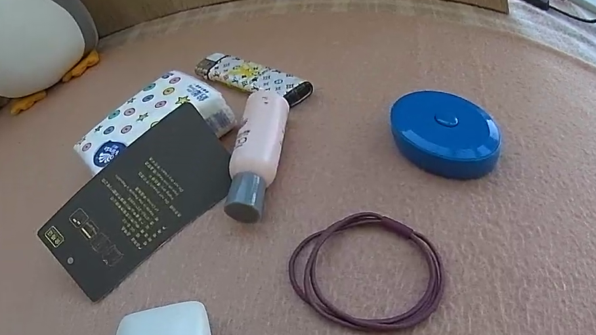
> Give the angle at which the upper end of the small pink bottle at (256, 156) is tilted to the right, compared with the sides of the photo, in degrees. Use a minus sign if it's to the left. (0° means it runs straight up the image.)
13
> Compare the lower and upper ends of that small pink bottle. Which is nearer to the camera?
the lower end
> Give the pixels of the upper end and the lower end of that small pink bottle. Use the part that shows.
(270, 90) and (241, 222)
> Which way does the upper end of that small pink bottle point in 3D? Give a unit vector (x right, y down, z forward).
x=0.16, y=-0.80, z=0.57
